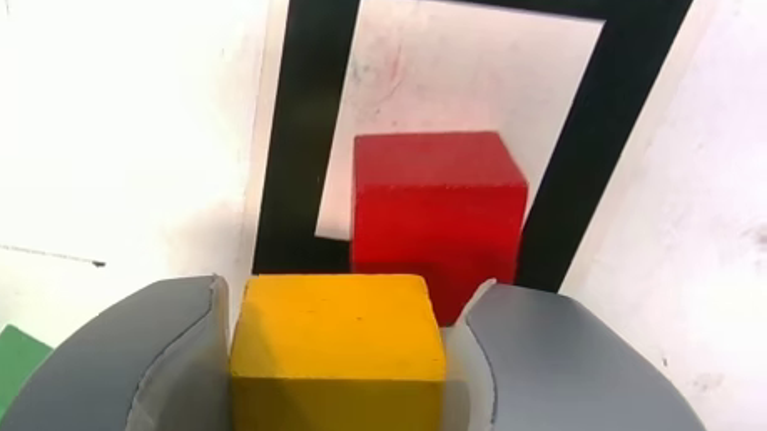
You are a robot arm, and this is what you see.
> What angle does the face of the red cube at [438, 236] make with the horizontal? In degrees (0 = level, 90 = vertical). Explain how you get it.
Normal (right, down, forward): x=0.06, y=0.36, z=-0.93
Up: x=0.06, y=0.40, z=-0.91
Result: 2°
